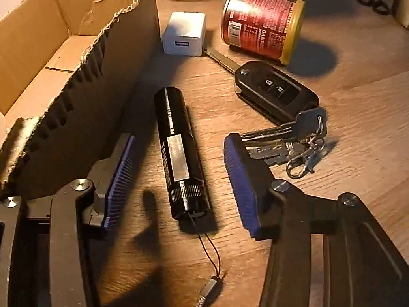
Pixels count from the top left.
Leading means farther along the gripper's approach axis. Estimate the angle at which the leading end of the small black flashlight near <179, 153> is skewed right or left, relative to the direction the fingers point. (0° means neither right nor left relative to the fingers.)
11° left
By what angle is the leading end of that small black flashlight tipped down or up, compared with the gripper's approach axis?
28° up
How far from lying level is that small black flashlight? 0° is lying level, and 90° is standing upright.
1°
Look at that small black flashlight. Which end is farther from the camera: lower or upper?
upper
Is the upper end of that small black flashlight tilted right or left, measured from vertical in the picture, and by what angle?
12° left
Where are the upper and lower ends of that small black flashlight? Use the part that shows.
<166, 87> and <193, 218>
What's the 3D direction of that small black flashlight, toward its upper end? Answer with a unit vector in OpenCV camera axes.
[-0.23, -0.86, 0.45]
